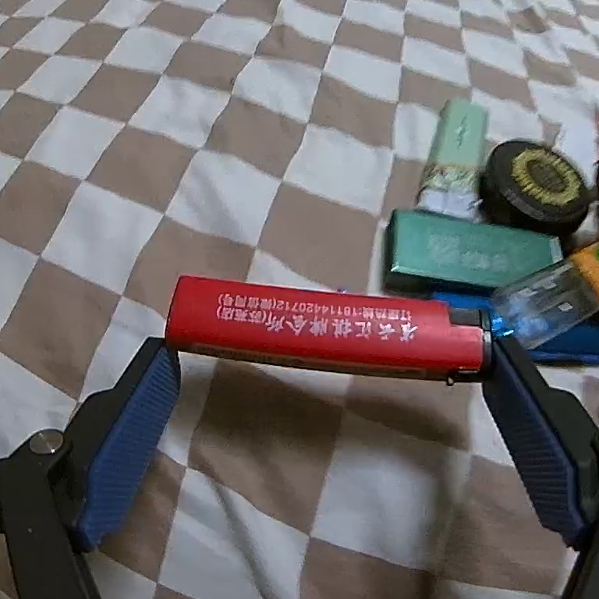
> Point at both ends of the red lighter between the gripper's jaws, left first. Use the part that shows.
column 168, row 309 and column 489, row 346
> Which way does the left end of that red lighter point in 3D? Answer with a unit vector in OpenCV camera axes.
x=-0.99, y=-0.12, z=0.06
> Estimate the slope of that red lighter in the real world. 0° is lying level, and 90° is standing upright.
2 deg
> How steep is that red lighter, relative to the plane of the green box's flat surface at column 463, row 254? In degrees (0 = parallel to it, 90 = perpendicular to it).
2 deg
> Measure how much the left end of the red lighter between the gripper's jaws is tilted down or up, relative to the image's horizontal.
7 deg up
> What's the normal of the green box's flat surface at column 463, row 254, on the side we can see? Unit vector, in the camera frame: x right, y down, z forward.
x=0.04, y=-0.47, z=-0.88
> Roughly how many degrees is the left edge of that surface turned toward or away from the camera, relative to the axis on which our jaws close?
4 deg toward
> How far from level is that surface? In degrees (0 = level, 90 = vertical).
1 deg
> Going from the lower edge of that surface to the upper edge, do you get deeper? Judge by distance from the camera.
yes
